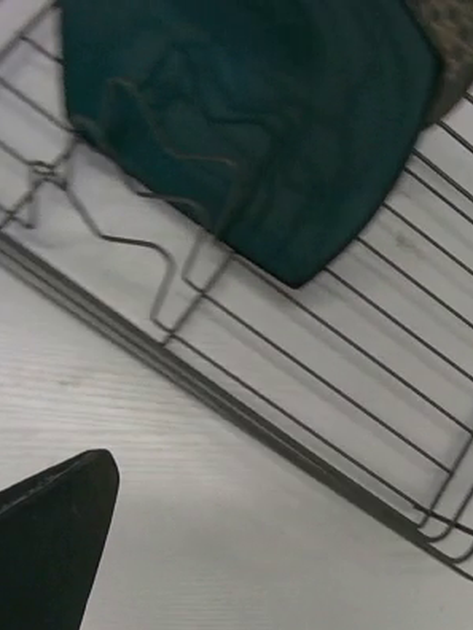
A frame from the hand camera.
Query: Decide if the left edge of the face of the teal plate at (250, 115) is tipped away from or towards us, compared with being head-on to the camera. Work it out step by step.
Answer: Normal (right, down, forward): (-0.55, 0.62, -0.56)
Result: Away
